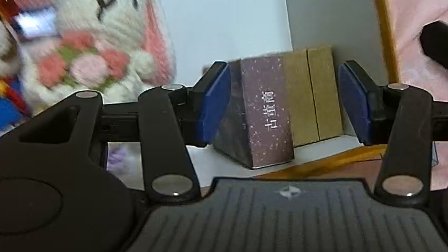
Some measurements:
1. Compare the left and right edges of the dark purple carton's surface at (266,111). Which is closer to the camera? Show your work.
Normal (right, down, forward): x=0.28, y=0.06, z=-0.96
Result: the left edge
